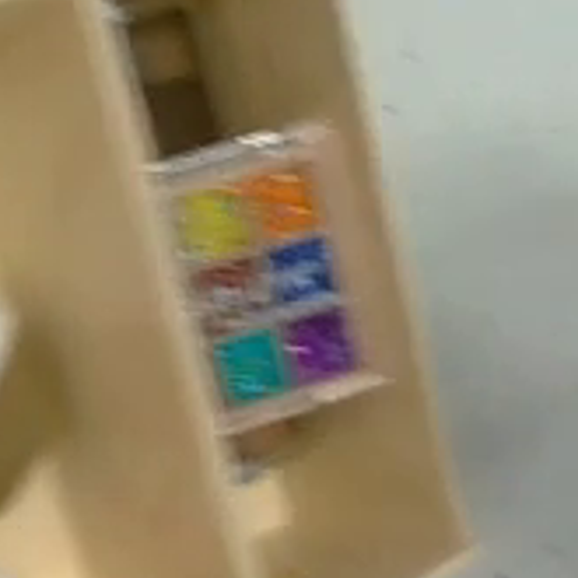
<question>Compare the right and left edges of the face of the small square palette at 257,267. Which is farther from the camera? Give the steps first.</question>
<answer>Normal (right, down, forward): x=0.36, y=0.00, z=-0.93
Result: The right edge.</answer>
